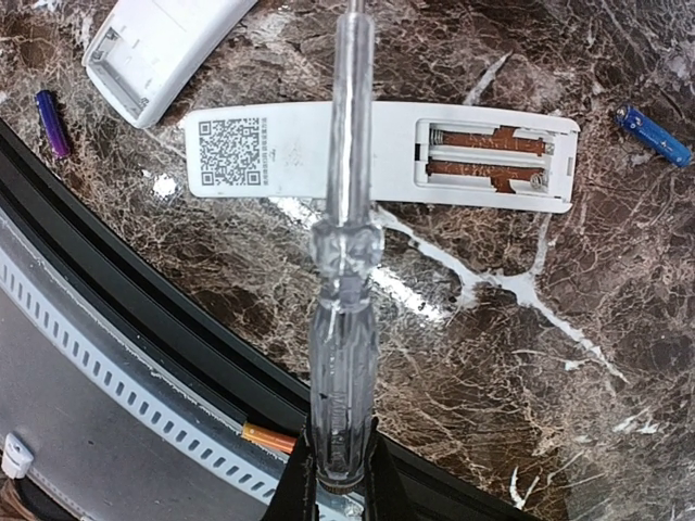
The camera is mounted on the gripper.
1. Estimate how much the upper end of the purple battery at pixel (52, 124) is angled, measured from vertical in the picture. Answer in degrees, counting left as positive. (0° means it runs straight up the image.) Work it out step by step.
Ends: upper (41, 90); lower (64, 156)
Result: 19
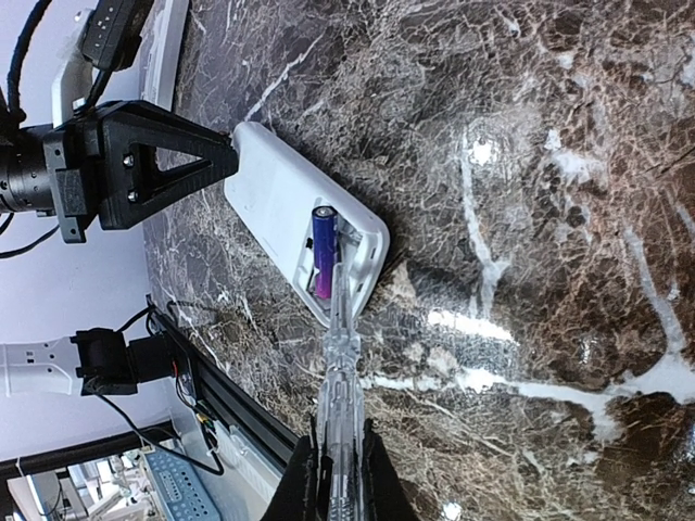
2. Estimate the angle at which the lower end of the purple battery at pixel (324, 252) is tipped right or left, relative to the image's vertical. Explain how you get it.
Ends: lower (324, 297); upper (325, 206)
Result: 0°
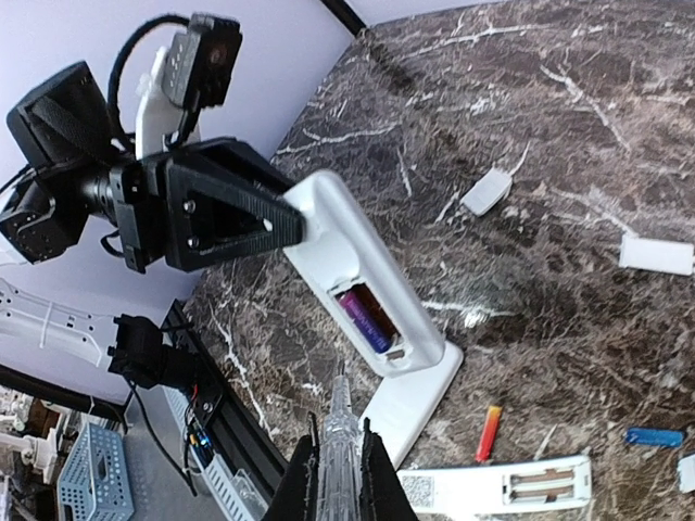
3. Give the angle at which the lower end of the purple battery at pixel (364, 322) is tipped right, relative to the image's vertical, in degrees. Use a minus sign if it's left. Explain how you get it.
Ends: lower (385, 351); upper (343, 293)
Result: 36
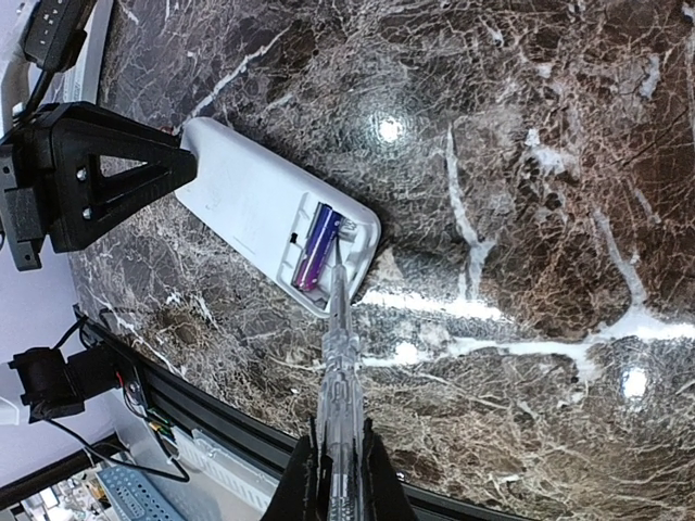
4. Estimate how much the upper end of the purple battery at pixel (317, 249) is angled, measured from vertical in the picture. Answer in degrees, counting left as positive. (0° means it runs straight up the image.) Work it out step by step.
Ends: upper (333, 207); lower (301, 290)
Result: -21
